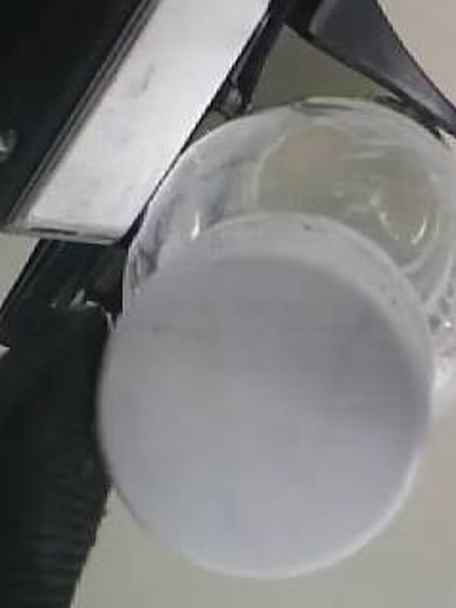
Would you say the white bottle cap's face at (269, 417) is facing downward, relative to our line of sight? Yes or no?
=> yes
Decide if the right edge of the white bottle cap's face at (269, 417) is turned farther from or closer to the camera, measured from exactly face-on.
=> closer to the camera
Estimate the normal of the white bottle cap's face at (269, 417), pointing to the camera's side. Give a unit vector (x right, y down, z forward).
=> [-0.18, 0.24, -0.95]
